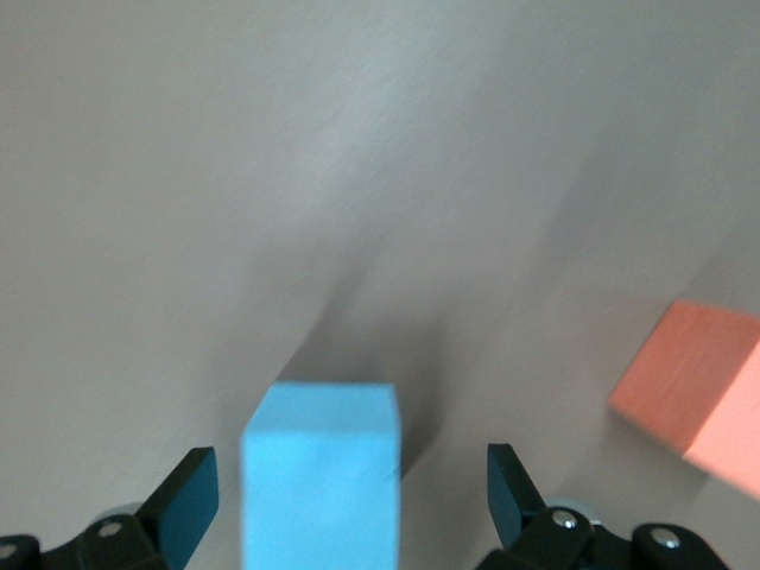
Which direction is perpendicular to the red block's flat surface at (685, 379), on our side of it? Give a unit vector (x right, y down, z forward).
[-0.86, -0.51, -0.10]

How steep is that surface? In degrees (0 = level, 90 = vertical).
89°

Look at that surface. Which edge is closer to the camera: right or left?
the right edge

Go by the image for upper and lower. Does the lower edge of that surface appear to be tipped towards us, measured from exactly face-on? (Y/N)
Y

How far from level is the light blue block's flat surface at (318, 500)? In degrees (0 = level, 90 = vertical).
1°

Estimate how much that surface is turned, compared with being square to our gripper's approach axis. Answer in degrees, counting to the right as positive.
1

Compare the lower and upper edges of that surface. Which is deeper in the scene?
the lower edge

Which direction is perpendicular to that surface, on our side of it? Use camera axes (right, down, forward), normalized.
[0.02, 0.09, -1.00]

